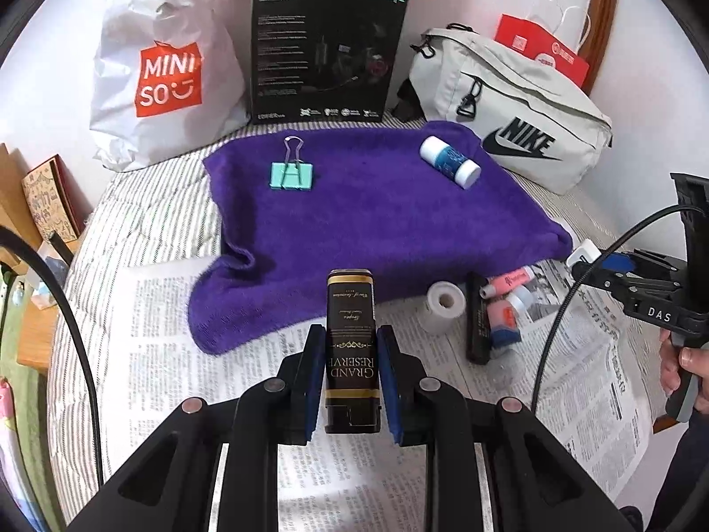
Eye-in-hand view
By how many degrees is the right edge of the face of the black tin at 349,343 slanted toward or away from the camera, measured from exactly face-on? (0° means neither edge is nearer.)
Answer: Toward by 2 degrees.
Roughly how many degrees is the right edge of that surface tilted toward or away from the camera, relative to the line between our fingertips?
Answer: Toward by 3 degrees.
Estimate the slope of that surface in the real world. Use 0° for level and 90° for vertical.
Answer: 11 degrees.
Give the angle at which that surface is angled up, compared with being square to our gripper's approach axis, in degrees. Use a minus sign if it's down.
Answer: 45
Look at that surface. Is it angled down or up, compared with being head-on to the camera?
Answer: Up.
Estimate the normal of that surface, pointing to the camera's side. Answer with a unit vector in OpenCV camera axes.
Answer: [-0.02, -0.49, -0.87]
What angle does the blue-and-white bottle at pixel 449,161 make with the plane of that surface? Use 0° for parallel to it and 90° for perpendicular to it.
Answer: 3 degrees.
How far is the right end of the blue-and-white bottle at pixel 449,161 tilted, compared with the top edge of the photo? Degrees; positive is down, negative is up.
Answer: 39
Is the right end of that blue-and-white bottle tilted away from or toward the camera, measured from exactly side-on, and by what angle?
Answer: Toward by 23 degrees.
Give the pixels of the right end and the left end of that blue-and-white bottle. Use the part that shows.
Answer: 474,182 and 423,141
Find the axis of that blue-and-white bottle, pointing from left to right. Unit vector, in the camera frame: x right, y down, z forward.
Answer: [0.58, 0.72, -0.37]
